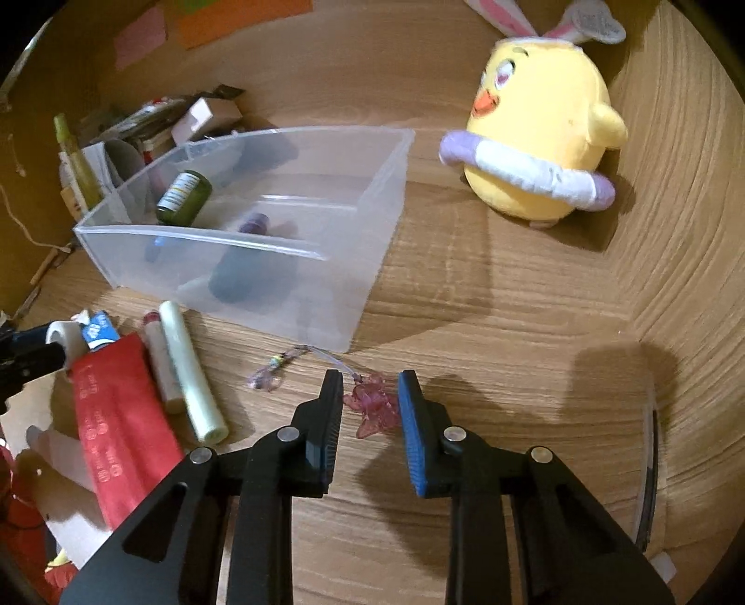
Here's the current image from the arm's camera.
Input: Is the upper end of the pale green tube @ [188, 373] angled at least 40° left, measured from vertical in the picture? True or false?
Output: false
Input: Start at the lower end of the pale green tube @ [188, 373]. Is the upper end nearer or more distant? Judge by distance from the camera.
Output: more distant
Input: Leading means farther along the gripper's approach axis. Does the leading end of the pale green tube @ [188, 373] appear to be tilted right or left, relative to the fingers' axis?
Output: left
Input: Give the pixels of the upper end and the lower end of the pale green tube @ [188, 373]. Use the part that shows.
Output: [167, 300] and [218, 442]
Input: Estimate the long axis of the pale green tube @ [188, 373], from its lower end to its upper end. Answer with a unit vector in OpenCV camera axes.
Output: (-0.64, -0.58, 0.51)
